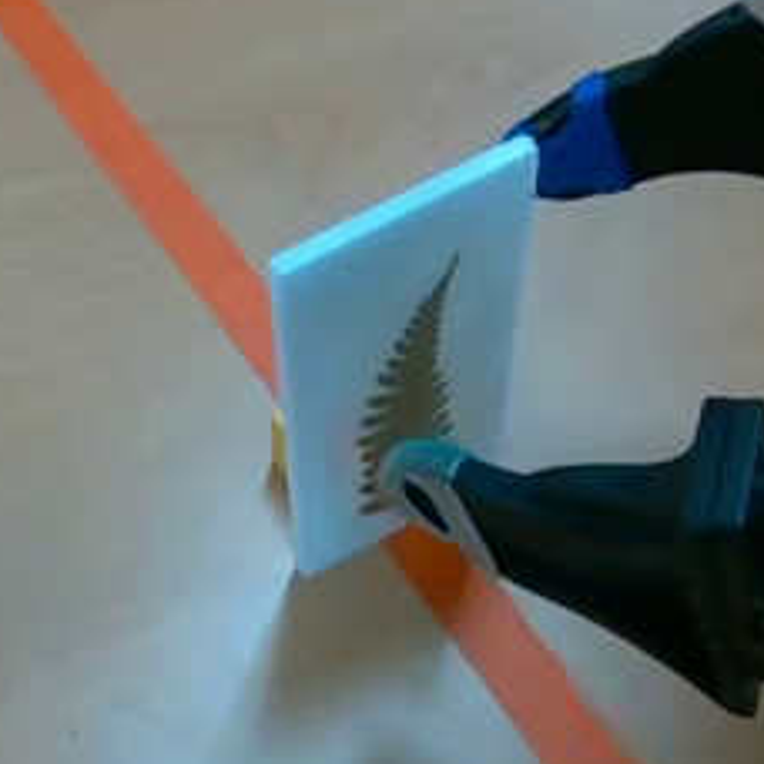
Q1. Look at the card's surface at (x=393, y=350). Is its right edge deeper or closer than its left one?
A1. deeper

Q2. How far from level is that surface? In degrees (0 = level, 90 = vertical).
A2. 84°

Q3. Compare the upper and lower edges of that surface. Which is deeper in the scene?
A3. lower

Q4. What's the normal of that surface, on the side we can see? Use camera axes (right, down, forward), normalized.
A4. (0.55, 0.60, -0.58)

